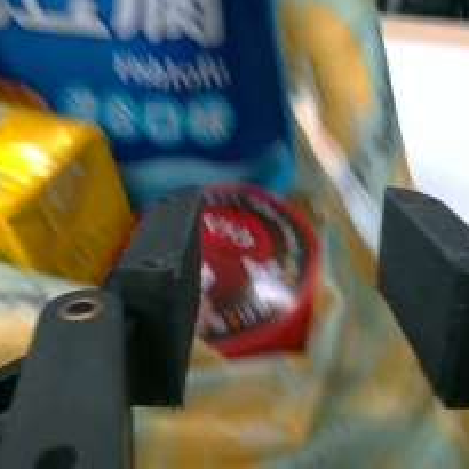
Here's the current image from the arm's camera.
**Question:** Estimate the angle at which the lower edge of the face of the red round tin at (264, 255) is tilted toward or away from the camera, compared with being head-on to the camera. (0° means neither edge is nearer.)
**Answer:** Toward the camera by 40 deg

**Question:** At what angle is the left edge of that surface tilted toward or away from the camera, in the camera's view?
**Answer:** Toward the camera by 5 deg

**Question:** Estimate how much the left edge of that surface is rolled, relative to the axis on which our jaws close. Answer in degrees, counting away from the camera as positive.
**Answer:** -2

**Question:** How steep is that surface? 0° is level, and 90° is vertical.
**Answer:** 6 deg

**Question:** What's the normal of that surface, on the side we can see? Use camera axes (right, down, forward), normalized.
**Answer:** [0.02, -0.67, -0.74]

